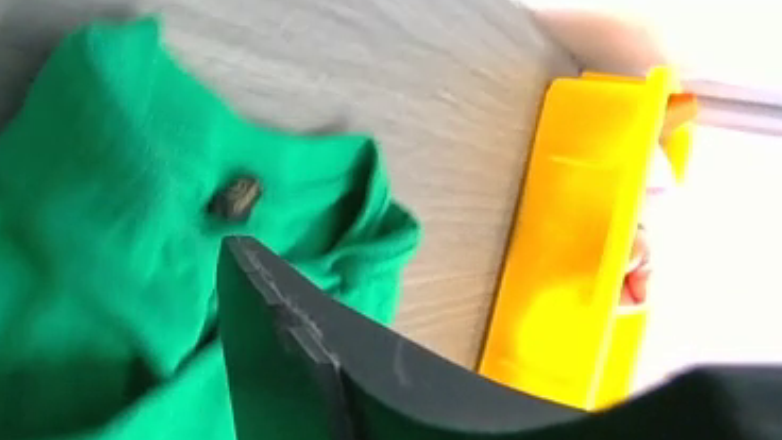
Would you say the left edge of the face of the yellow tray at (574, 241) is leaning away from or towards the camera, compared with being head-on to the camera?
away from the camera
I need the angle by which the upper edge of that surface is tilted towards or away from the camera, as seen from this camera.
away from the camera by 3 deg
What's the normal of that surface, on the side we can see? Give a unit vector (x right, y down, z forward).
[-0.47, -0.07, -0.88]
